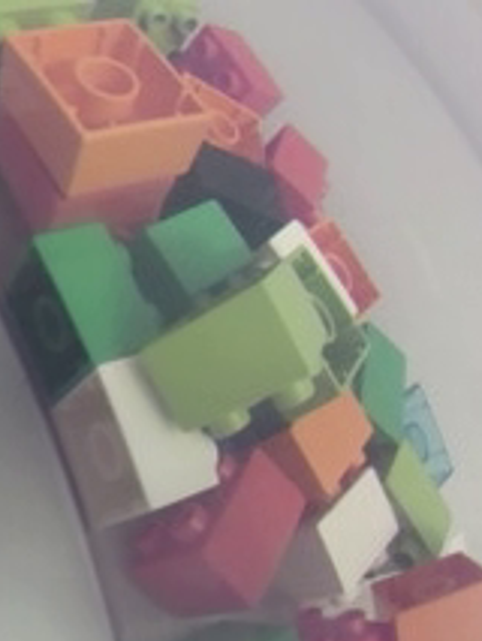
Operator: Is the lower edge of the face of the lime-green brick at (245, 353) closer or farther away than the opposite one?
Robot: farther away
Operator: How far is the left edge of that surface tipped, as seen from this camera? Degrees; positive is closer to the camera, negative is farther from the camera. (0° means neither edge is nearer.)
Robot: -48
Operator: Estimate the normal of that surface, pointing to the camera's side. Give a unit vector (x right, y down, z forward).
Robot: (-0.72, 0.23, -0.66)
